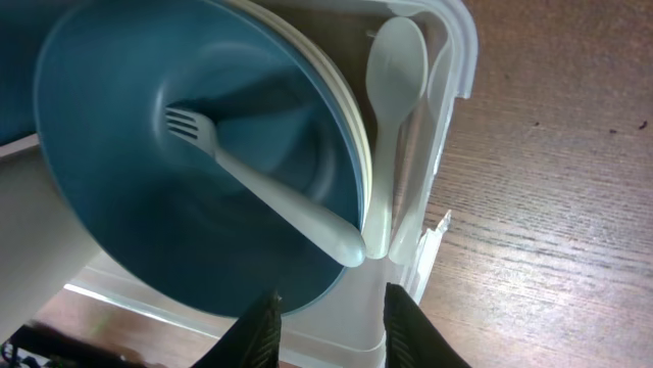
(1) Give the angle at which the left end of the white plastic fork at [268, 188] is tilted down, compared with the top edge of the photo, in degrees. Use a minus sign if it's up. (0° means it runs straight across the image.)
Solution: -37
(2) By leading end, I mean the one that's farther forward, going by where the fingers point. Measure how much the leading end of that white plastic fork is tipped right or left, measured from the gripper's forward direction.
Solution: Left by 45 deg.
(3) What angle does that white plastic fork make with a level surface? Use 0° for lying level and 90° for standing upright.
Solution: 29 deg.
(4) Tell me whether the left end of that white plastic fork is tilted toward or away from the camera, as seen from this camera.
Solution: Away.
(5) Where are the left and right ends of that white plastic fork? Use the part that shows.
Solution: [166, 110] and [363, 260]
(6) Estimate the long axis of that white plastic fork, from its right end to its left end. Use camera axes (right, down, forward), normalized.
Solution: x=-0.70, y=-0.44, z=0.57
